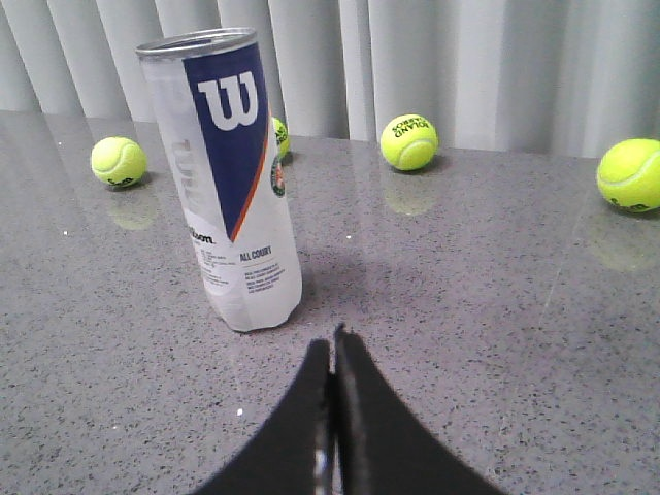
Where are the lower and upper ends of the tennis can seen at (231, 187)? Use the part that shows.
(263, 329) and (196, 32)

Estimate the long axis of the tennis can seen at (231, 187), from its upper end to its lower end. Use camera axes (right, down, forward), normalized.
(0.10, 0.83, 0.55)

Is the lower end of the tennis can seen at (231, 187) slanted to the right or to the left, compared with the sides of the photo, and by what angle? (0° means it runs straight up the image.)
right by 13 degrees

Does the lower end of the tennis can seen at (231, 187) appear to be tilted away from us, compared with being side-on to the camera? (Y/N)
Y

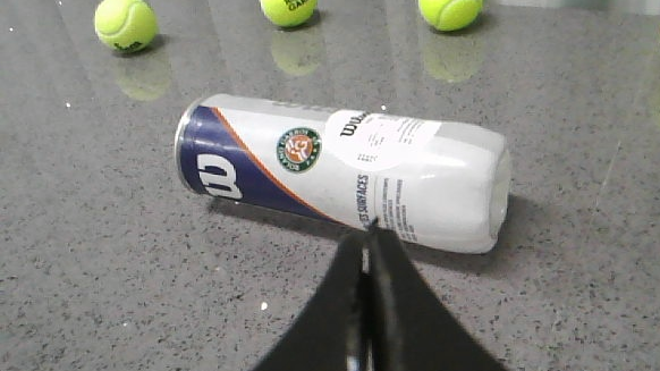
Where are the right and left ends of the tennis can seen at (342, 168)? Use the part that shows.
(507, 201) and (176, 136)

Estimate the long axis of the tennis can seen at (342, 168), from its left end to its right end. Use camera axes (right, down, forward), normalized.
(0.88, 0.19, -0.44)

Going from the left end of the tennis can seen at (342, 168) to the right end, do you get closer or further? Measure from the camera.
closer

